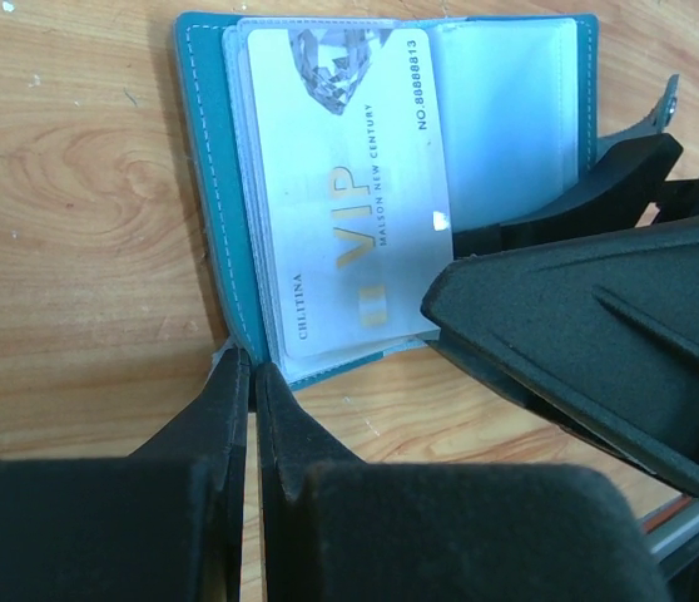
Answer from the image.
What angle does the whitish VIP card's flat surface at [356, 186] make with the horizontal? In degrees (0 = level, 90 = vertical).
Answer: 13 deg
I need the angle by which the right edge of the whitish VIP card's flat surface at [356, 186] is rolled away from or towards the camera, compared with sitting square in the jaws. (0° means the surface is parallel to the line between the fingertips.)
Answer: 21 deg away
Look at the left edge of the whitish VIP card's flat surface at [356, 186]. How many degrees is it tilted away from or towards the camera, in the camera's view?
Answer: 30 deg towards
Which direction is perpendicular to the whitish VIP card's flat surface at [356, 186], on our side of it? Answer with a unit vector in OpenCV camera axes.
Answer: x=0.49, y=0.10, z=-0.87
